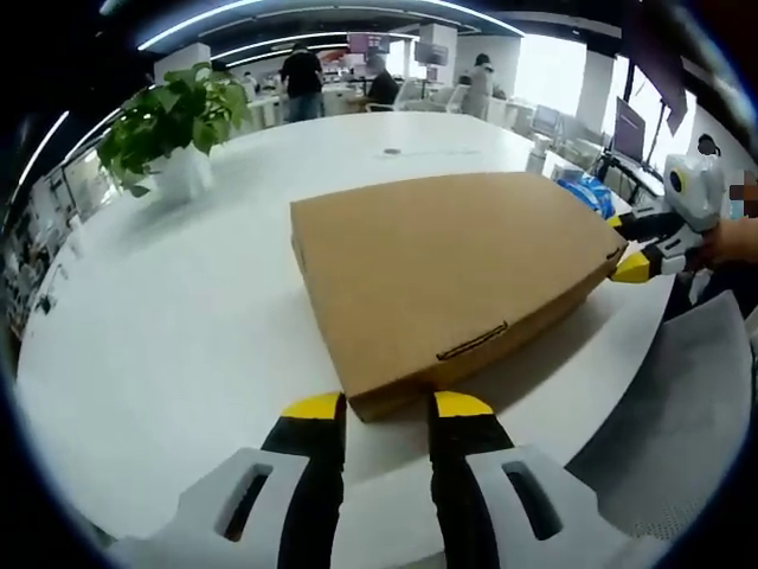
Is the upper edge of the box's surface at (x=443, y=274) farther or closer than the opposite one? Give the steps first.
Normal (right, down, forward): x=0.01, y=-0.64, z=-0.77
Result: Farther.
